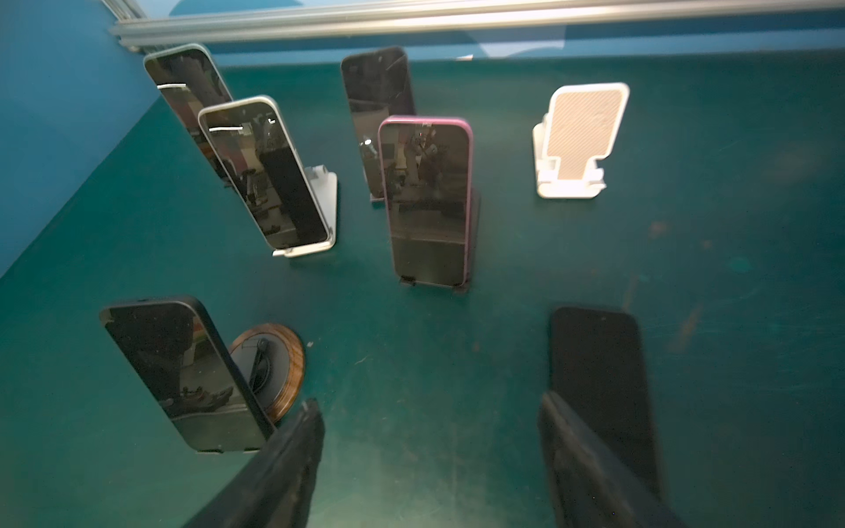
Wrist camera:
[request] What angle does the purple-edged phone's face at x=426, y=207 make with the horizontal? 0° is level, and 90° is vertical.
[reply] 63°
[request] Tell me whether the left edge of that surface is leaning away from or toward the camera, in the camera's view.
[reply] away
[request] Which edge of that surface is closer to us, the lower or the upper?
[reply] upper
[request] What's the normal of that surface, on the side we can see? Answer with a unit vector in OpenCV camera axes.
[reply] (-0.21, 0.60, -0.77)
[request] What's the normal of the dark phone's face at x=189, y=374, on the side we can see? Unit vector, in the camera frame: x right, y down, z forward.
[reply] (-0.03, 0.49, -0.87)
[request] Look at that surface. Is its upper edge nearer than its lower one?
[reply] yes
